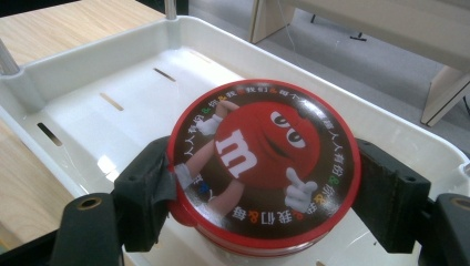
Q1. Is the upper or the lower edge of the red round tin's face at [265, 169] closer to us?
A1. Lower.

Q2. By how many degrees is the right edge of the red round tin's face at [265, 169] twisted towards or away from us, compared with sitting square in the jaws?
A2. 0°.

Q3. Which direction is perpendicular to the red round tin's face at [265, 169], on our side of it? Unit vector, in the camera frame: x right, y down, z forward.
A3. [0.00, -0.53, -0.85]

